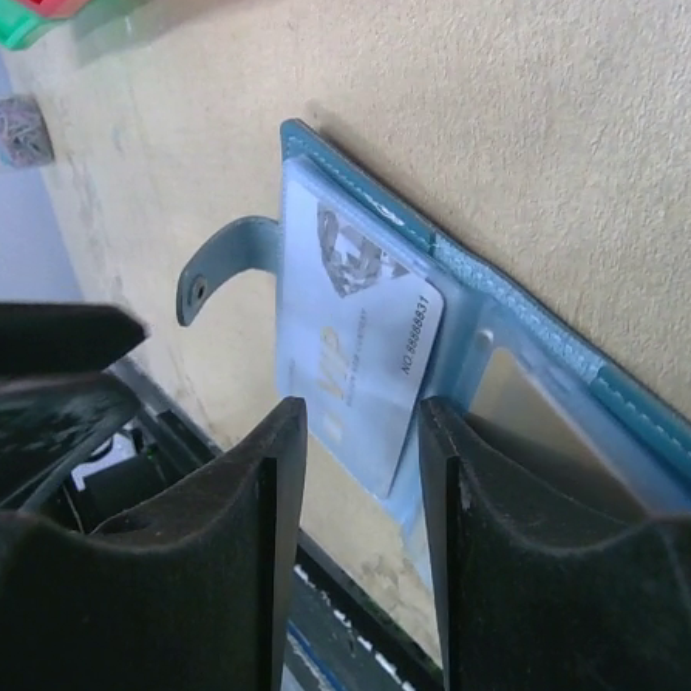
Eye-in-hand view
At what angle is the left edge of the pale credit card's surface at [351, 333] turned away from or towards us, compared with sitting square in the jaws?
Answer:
away by 48°
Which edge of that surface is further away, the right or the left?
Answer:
left
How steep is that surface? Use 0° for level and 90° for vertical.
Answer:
6°
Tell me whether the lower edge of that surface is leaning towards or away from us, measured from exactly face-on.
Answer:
away
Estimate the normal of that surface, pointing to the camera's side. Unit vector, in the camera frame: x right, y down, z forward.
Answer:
[-0.76, 0.40, -0.50]
